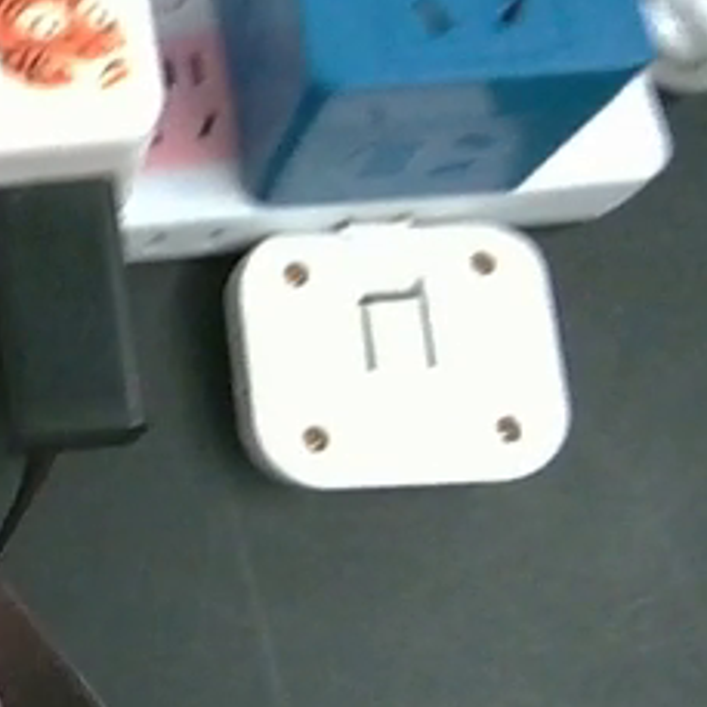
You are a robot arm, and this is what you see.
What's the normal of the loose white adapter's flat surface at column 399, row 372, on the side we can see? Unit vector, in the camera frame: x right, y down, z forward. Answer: (0.28, -0.16, -0.95)
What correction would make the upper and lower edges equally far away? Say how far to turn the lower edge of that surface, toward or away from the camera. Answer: turn it 9 degrees away from the camera
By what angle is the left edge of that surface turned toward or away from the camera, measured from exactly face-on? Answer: 18 degrees toward the camera
